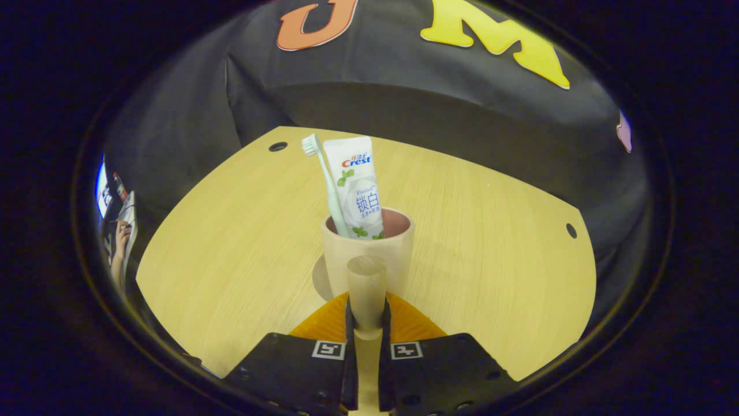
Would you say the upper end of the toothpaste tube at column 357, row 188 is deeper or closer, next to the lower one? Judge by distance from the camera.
closer

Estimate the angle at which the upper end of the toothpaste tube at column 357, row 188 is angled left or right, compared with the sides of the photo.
left by 13 deg

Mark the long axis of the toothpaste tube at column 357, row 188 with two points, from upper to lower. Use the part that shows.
column 345, row 136 and column 369, row 241

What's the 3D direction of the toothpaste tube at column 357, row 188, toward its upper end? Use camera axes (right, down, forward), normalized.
x=-0.17, y=-0.90, z=-0.39

